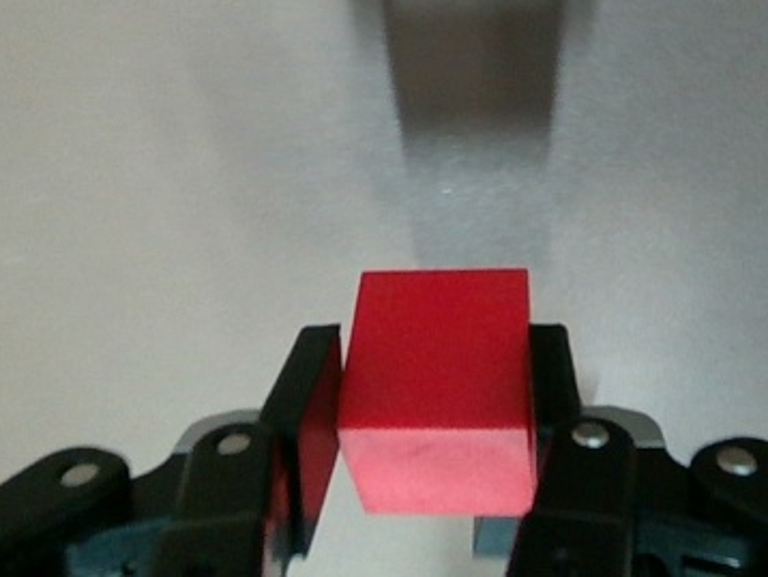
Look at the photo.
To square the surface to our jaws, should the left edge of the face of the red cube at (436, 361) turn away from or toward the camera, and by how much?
turn it toward the camera by 3 degrees

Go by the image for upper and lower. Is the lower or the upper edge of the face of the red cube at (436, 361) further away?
upper

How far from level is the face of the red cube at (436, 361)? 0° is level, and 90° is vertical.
87 degrees

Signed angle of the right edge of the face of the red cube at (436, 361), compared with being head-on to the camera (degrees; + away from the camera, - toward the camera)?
-7

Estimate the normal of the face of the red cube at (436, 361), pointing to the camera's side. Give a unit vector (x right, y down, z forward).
(-0.15, -0.62, -0.77)

